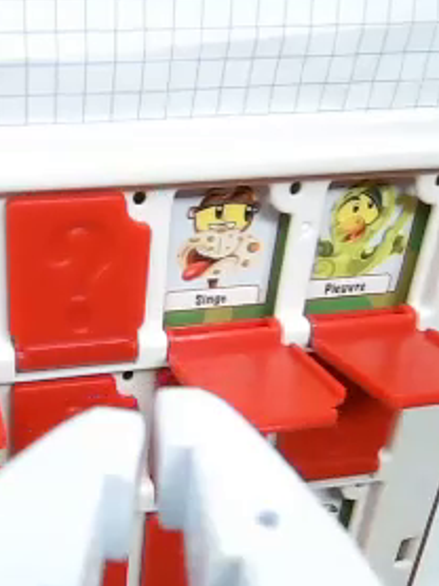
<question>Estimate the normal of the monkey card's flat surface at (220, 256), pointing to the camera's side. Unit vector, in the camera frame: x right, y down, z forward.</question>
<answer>x=0.37, y=0.43, z=-0.82</answer>
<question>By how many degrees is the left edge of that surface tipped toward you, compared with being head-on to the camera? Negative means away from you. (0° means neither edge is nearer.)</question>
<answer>24</answer>
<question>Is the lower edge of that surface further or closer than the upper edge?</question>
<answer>Further.</answer>
